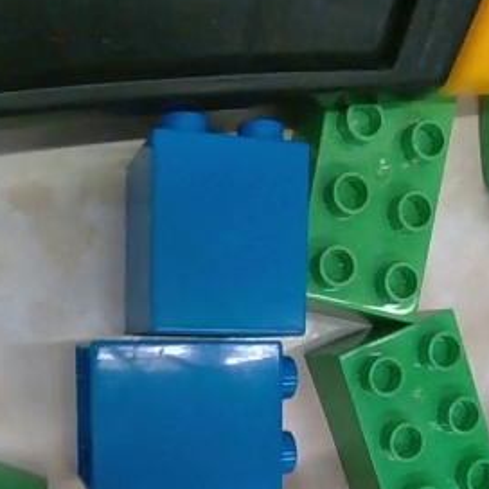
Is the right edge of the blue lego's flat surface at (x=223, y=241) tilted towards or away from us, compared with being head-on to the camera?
away from us
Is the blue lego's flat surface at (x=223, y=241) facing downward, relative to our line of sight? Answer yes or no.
no
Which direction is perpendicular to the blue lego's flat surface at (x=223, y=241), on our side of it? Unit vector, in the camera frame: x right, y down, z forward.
[0.31, -0.15, -0.94]
